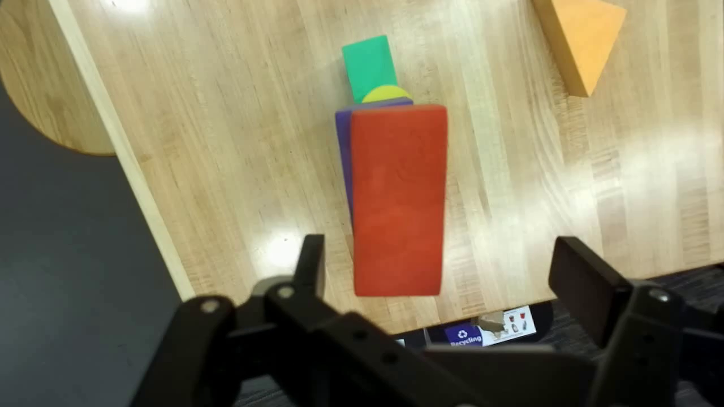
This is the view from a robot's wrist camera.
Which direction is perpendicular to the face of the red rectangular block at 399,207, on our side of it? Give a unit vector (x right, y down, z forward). x=-0.07, y=0.28, z=-0.96
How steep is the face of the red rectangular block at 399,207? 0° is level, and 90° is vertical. 1°
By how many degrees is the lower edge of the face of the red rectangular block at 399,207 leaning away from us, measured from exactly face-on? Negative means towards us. 17
